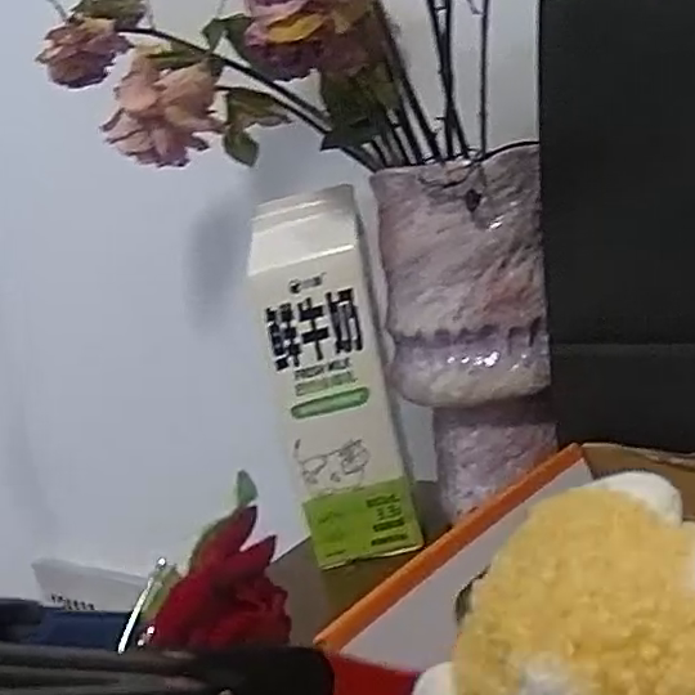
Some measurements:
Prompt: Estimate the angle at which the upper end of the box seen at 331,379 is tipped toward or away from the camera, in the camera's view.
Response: 10° toward

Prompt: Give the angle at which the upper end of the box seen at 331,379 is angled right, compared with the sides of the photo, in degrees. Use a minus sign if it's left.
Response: -13

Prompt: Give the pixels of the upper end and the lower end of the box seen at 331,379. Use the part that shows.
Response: 296,195 and 378,562

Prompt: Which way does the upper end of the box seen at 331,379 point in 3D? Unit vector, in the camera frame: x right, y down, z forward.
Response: x=-0.23, y=-0.96, z=-0.14

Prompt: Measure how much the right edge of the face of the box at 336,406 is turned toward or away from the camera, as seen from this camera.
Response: 7° toward

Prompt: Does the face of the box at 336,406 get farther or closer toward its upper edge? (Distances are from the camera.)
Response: closer

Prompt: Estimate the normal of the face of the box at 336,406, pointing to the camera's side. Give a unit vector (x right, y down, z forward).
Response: x=-0.11, y=0.19, z=-0.98

